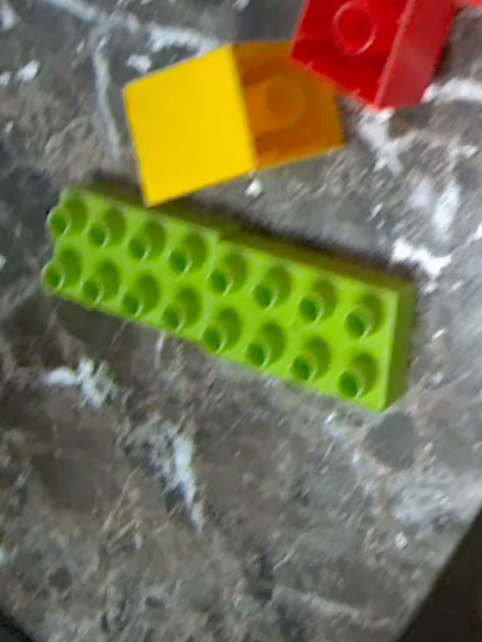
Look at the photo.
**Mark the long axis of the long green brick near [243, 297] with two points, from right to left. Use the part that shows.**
[417, 361] and [41, 223]

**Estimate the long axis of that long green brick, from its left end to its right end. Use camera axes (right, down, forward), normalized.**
(0.69, 0.33, -0.64)

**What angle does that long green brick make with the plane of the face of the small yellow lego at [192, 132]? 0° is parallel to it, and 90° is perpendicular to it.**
0 degrees

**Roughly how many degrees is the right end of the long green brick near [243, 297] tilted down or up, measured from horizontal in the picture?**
down by 20 degrees

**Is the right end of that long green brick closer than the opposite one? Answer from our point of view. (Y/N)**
Y

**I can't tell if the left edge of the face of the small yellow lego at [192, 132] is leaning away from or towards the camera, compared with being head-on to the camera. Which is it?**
away

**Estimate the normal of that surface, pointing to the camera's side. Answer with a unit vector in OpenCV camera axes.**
(-0.72, 0.28, -0.64)

